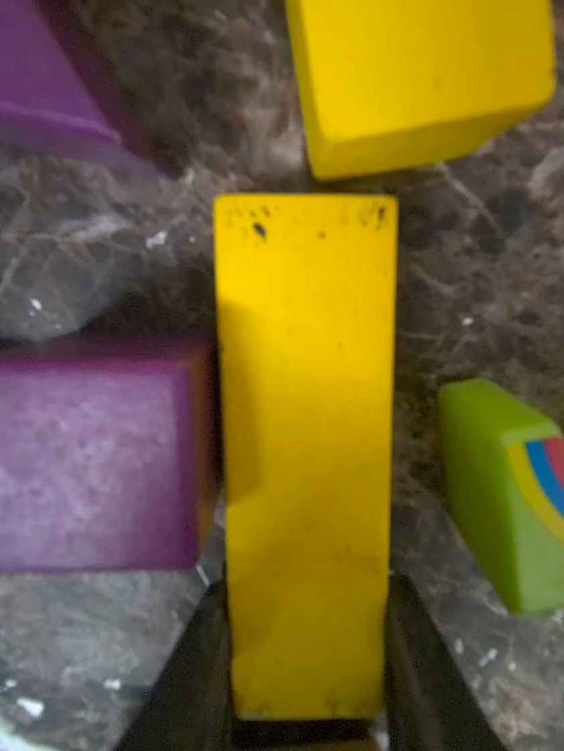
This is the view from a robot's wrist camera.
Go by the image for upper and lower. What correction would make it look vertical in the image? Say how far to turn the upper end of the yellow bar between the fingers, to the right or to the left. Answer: Turn it 1 deg right
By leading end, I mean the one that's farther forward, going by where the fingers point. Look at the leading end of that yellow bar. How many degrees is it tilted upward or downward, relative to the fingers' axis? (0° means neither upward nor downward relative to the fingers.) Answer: 74 deg up
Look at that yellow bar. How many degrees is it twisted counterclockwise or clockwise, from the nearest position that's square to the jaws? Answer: 1 deg CCW
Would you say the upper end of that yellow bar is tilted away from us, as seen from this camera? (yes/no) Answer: No
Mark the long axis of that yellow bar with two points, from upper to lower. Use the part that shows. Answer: (303, 192) and (310, 724)
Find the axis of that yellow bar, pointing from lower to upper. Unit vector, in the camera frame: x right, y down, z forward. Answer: x=-0.02, y=-0.97, z=-0.24
